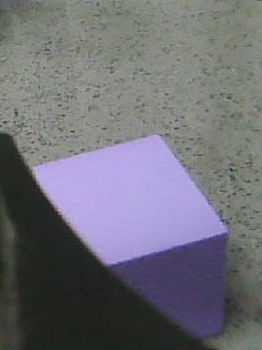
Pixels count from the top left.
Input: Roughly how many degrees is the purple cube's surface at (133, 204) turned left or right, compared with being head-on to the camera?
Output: 0 degrees
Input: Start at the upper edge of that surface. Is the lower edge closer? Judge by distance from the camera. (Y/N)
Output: Y
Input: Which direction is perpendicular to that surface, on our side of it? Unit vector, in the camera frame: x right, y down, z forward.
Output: [0.00, -0.71, -0.70]
